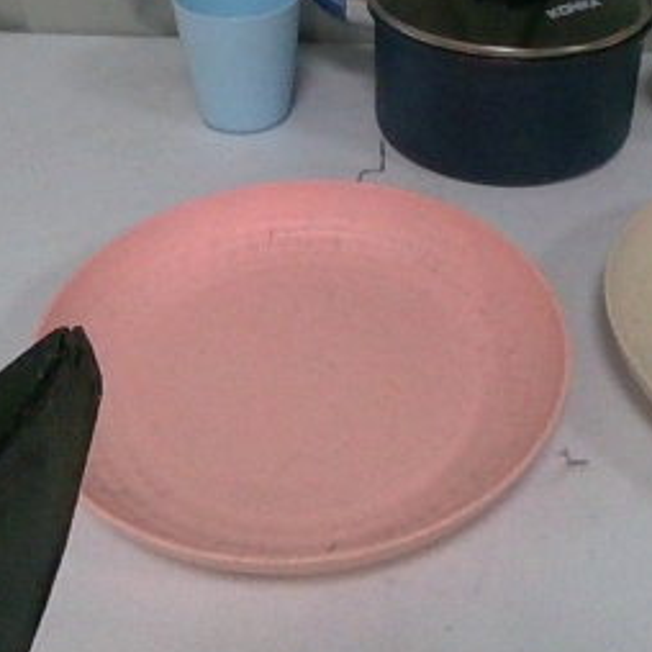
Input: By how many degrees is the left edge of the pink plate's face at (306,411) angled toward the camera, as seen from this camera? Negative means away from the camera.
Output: -4
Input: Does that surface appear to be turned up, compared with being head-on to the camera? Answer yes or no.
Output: yes
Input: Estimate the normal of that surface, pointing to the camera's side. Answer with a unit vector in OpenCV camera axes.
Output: (-0.04, -0.74, -0.67)
